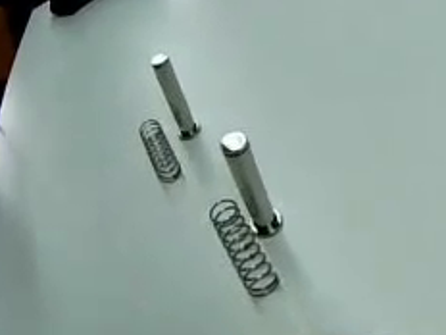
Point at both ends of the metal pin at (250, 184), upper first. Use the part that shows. (229, 133) and (272, 234)
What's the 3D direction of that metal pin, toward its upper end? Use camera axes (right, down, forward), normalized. x=-0.31, y=-0.66, z=-0.69
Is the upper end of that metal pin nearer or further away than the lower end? Nearer.
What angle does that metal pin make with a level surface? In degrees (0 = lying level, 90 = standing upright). 89 degrees.
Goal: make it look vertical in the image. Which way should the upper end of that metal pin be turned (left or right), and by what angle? Turn it 23 degrees right.
